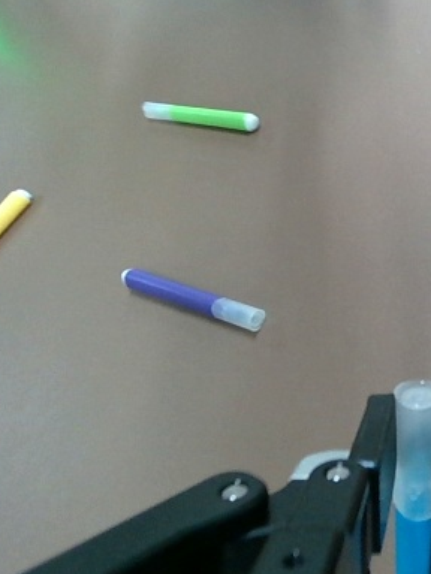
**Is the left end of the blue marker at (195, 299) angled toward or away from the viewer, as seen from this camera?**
Away from the viewer.

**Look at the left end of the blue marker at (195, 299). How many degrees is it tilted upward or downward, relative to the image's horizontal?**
Upward by 19°.

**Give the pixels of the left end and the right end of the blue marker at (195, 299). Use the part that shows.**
(121, 275) and (263, 322)

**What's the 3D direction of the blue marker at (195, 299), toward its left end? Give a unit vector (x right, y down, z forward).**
x=-0.70, y=-0.25, z=0.67

